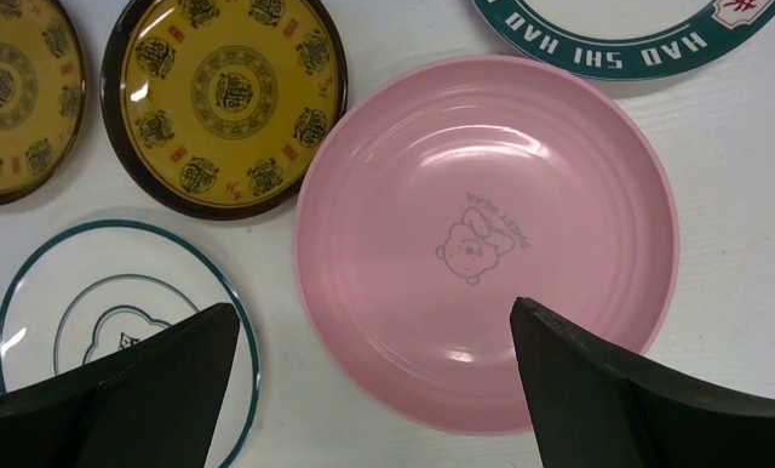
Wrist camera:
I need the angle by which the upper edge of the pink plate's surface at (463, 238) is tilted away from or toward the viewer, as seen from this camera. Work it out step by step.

Normal (right, down, forward): [-0.14, 0.04, -0.99]
Result: Toward the viewer by 3 deg.

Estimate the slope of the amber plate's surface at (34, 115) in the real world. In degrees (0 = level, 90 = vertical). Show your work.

Normal (right, down, forward): [-0.19, 0.03, -0.98]
Up: [-0.13, 0.04, -0.99]
Result: 3 deg.

